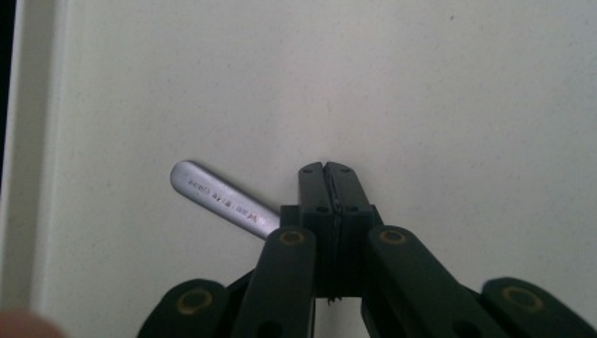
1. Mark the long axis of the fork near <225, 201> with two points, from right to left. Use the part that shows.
<276, 231> and <172, 169>
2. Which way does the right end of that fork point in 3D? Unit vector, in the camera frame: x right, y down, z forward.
[0.87, 0.48, -0.12]
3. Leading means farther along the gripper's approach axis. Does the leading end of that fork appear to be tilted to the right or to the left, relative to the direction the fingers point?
left
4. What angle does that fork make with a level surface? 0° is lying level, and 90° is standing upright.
0°
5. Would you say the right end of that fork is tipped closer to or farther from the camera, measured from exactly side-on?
closer
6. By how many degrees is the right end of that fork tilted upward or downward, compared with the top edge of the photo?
down by 31°
